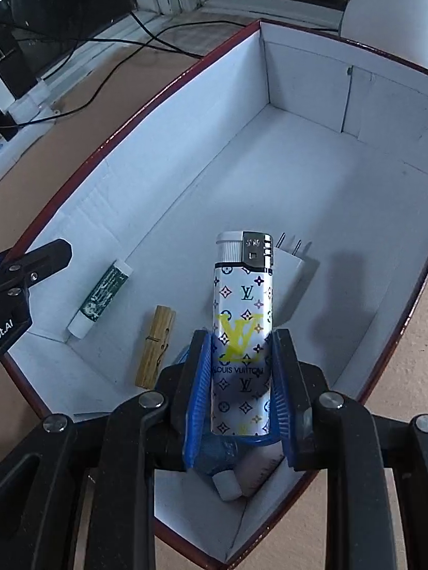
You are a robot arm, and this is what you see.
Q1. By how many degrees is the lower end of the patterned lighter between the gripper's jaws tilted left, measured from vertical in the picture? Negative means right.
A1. 1

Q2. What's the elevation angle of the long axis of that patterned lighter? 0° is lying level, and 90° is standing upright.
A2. 13 deg

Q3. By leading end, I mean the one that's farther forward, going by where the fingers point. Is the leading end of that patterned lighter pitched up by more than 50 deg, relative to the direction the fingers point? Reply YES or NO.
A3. YES

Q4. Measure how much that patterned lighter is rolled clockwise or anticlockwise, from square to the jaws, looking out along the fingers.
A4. 1 deg clockwise

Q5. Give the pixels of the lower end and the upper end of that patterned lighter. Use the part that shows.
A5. (240, 436) and (243, 230)

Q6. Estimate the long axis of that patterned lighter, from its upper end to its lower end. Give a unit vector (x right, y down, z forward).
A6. (-0.03, 0.99, -0.11)

